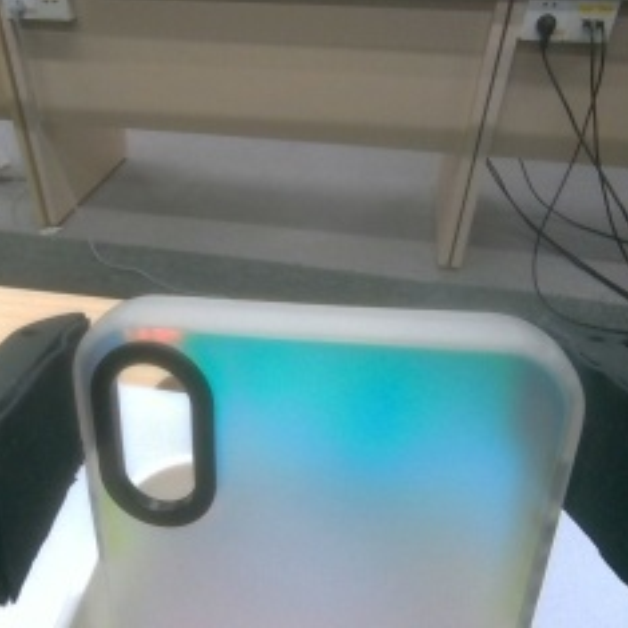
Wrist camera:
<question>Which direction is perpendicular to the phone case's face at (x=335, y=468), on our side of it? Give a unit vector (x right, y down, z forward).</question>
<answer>(0.07, 0.35, -0.94)</answer>
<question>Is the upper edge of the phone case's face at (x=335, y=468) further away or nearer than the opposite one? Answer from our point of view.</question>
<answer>nearer</answer>
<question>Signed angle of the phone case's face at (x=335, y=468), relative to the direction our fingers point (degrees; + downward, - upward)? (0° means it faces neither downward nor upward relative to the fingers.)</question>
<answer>3</answer>
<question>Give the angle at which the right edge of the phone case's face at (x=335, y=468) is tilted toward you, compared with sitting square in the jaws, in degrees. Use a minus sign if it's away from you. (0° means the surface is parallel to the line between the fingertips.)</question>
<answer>2</answer>
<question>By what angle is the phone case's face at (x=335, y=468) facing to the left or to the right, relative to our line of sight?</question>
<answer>right by 6°</answer>
